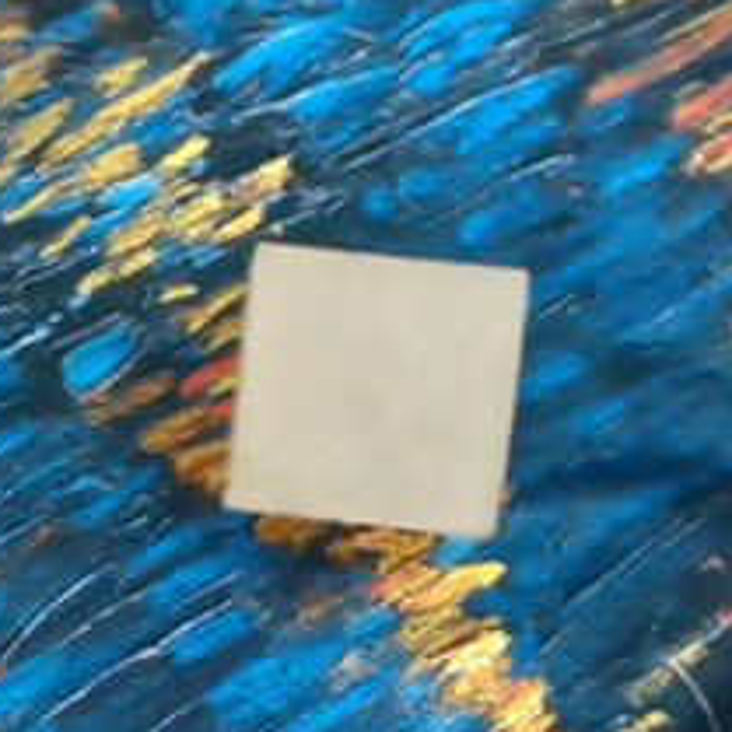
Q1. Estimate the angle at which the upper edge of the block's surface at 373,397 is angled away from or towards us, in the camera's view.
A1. 2 deg away from us

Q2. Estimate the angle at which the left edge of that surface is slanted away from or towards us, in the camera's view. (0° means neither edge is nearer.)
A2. 7 deg towards us

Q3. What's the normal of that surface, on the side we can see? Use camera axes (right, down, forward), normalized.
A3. [0.12, -0.05, -0.99]

